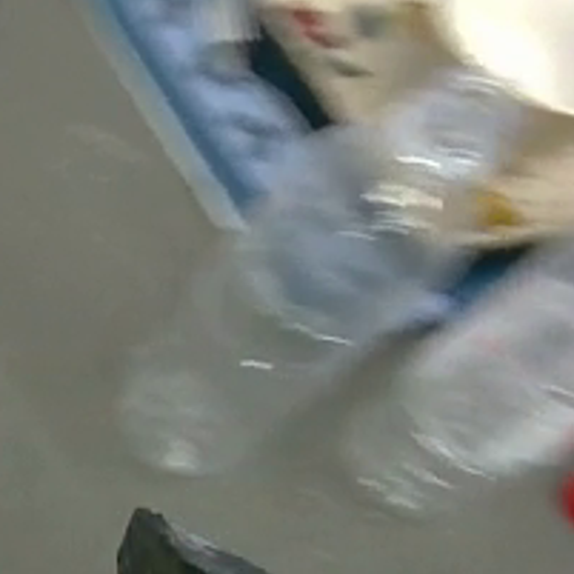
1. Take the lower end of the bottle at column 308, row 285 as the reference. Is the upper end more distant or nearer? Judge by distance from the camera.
nearer
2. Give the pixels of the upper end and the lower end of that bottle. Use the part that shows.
column 497, row 86 and column 143, row 458
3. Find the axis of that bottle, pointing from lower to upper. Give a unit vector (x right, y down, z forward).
[0.51, -0.59, -0.63]
